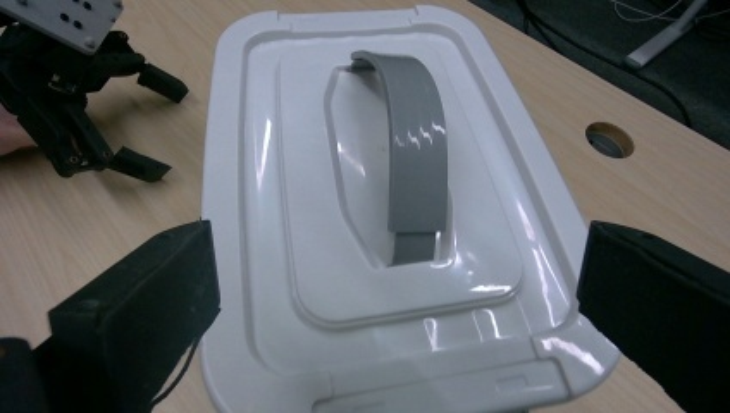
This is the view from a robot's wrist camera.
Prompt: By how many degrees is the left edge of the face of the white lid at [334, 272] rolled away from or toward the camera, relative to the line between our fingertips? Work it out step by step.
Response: Normal (right, down, forward): (0.06, -0.52, -0.85)
Line between the fingertips: (1.00, 0.01, 0.01)
Result: 3° toward.

